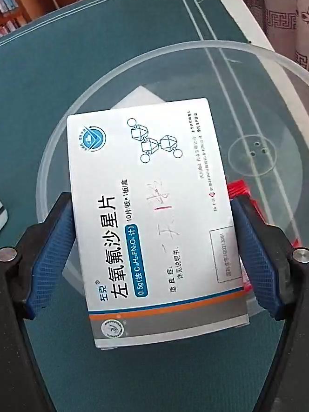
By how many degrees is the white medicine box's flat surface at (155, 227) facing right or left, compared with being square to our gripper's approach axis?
Left by 1 degree.
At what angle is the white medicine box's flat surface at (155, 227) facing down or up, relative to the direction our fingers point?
Up by 39 degrees.
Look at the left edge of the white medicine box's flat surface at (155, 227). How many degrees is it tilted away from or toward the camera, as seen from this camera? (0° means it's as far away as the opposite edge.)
0 degrees.
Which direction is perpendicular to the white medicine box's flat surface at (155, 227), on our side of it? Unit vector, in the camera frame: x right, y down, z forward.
[-0.01, -0.14, -0.99]
